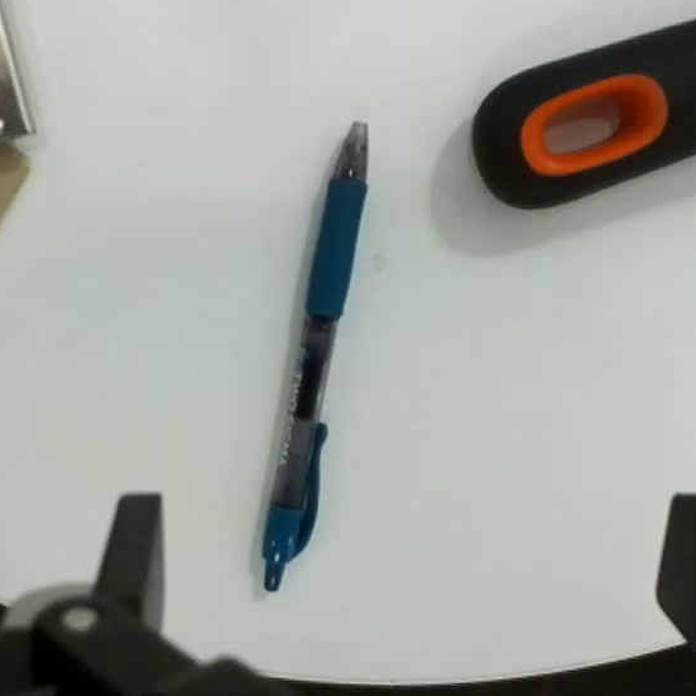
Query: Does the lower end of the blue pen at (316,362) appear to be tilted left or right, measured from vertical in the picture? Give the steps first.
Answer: Ends: lower (279,592); upper (355,122)
Result: Left
